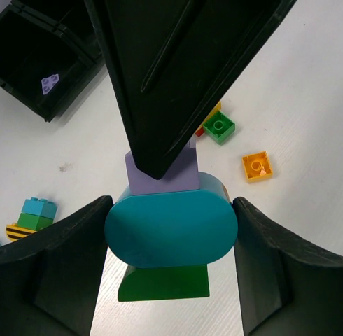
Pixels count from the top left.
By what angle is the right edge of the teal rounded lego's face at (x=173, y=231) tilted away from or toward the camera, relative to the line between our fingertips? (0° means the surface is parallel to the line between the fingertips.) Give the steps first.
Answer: Normal (right, down, forward): x=-0.06, y=0.23, z=-0.97
Line between the fingertips: x=1.00, y=0.00, z=-0.03
Result: 2 deg toward
